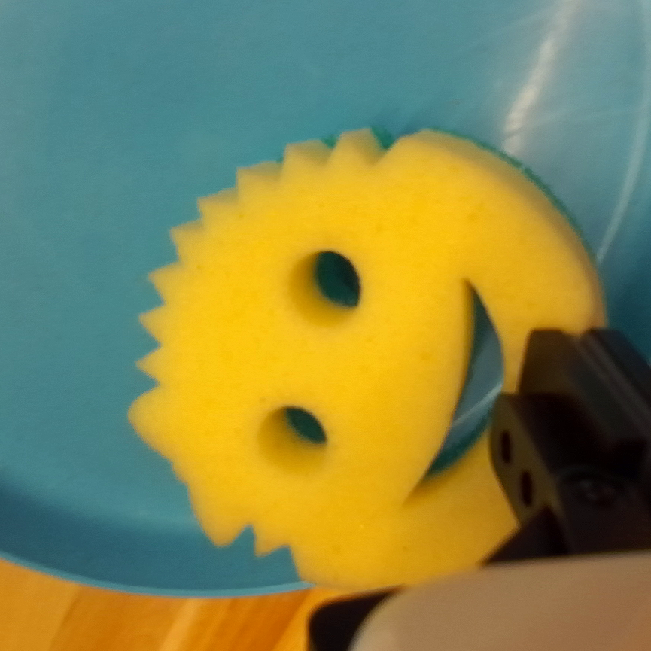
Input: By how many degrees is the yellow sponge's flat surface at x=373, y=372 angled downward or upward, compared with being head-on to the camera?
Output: Downward by 15 degrees
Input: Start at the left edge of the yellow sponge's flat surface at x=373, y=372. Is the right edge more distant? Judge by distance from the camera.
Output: No
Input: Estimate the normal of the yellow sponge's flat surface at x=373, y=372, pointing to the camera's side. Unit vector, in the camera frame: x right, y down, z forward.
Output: x=-0.27, y=0.19, z=-0.94
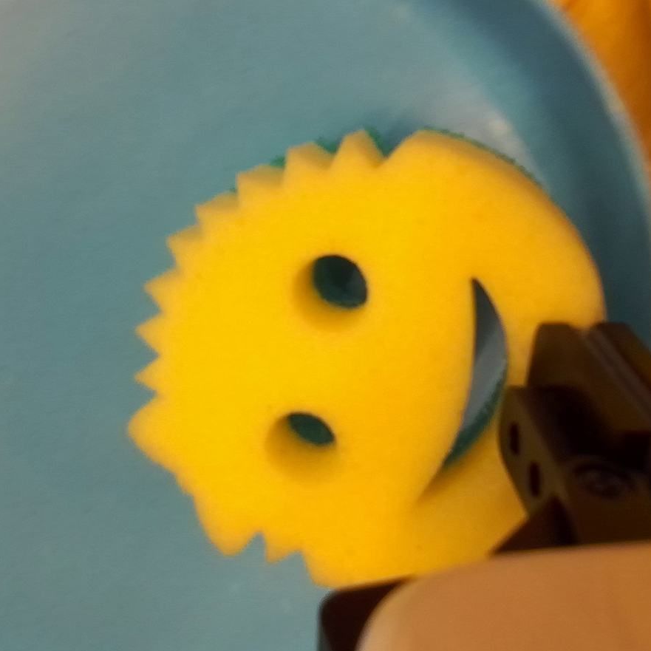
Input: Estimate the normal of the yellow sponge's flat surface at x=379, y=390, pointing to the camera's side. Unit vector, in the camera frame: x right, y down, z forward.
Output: x=-0.06, y=0.20, z=-0.98
